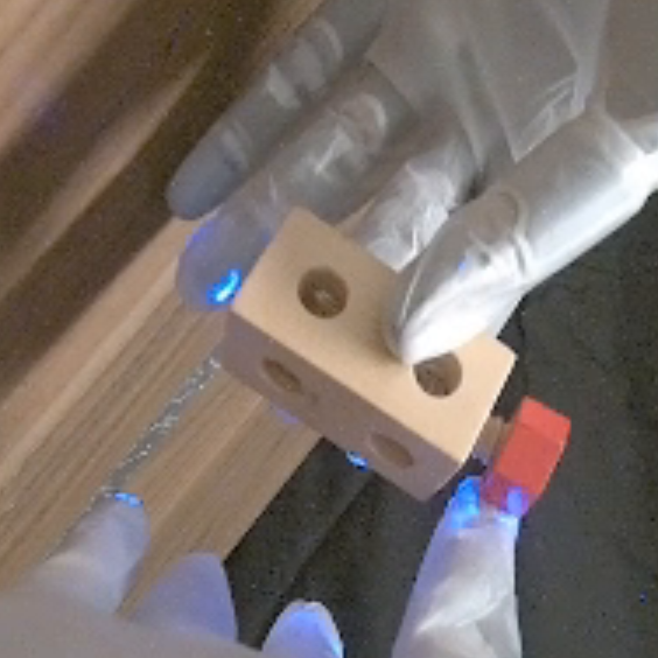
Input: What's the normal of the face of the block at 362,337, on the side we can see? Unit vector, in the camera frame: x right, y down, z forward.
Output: (0.11, -0.45, -0.88)
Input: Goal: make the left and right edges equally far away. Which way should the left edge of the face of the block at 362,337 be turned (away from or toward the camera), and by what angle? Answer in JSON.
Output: {"turn": "away", "degrees": 9}
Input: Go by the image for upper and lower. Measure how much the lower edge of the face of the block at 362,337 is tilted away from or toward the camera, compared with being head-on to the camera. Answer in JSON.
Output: {"direction": "toward", "degrees": 27}
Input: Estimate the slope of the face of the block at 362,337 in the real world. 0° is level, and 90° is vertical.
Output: 85 degrees
